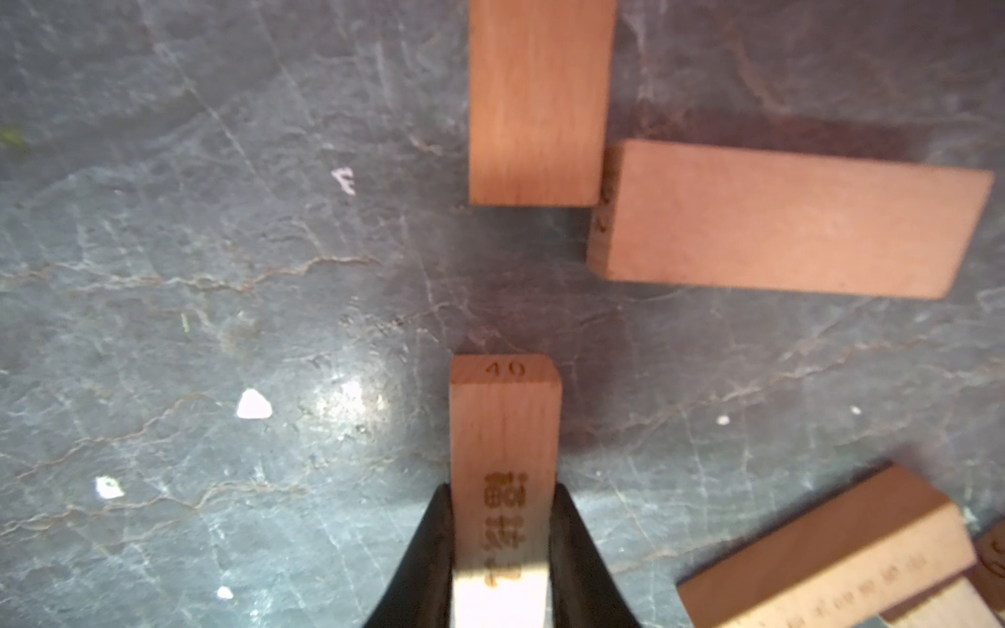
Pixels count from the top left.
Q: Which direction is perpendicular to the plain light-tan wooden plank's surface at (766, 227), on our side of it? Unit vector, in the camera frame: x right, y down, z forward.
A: [0.07, 0.31, -0.95]
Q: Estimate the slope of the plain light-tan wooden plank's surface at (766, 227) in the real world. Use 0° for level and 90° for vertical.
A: 0 degrees
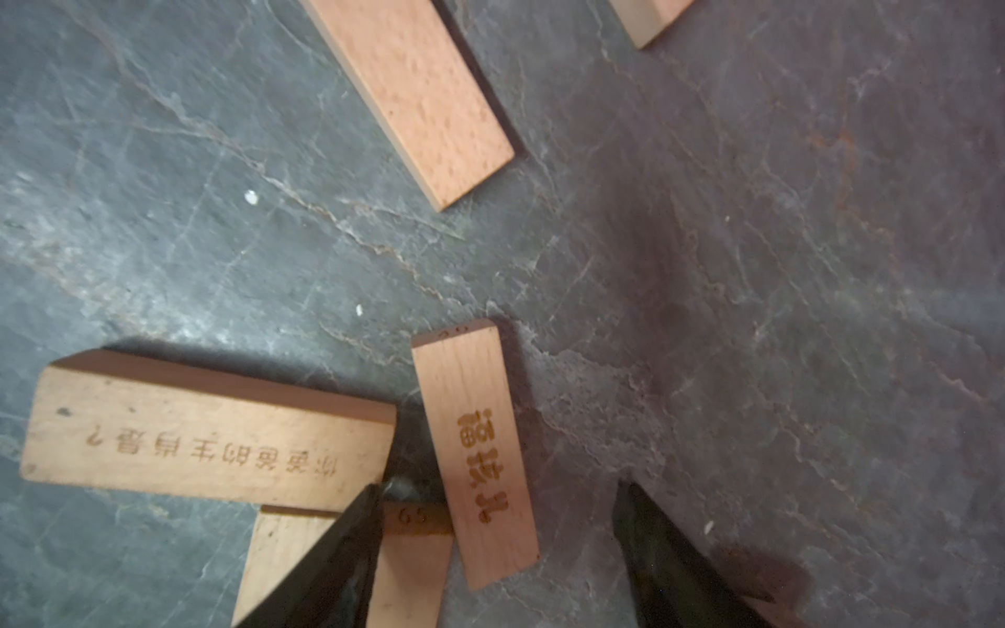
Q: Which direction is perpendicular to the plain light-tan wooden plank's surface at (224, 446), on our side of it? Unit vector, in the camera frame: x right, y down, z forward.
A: [0.25, 0.15, -0.96]
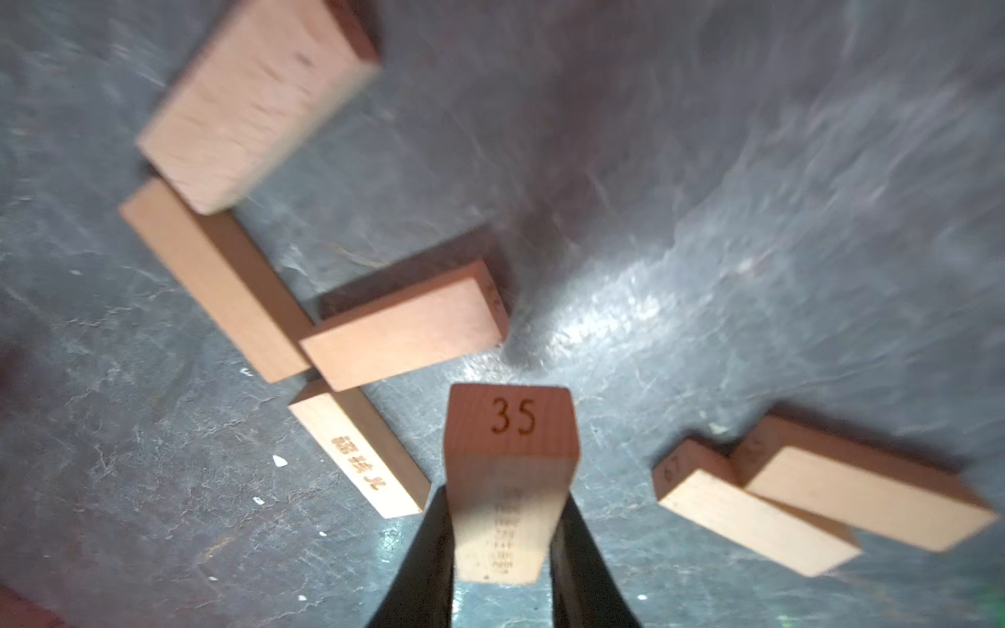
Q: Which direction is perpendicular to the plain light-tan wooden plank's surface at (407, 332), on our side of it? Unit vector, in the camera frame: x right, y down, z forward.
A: [-0.13, 0.51, -0.85]
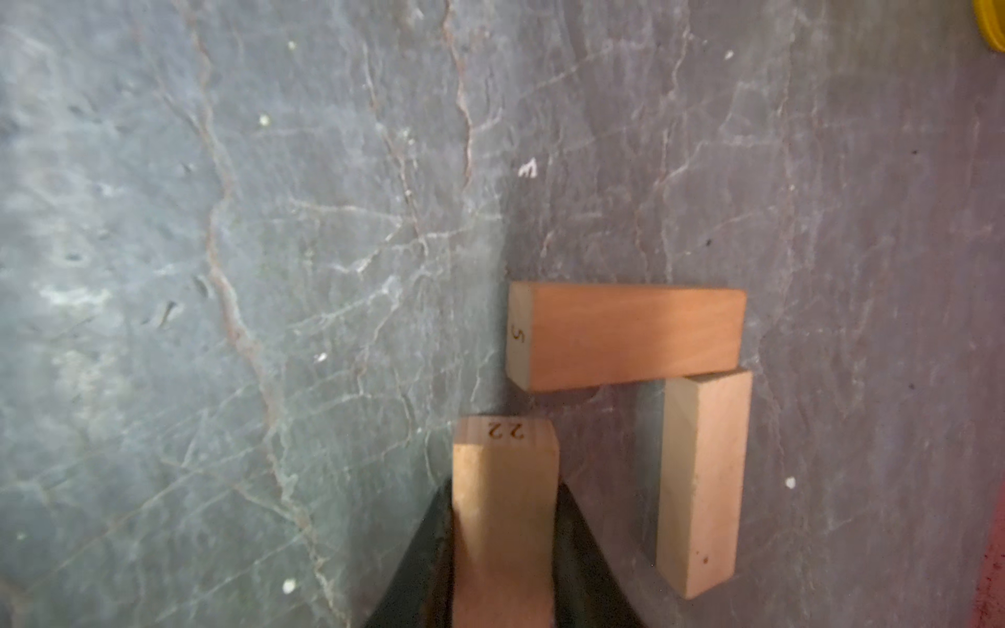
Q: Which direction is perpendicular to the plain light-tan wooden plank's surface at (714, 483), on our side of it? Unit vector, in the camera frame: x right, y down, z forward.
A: [0.37, 0.16, -0.91]
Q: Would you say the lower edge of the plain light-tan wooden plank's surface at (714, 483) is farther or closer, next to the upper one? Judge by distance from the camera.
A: farther
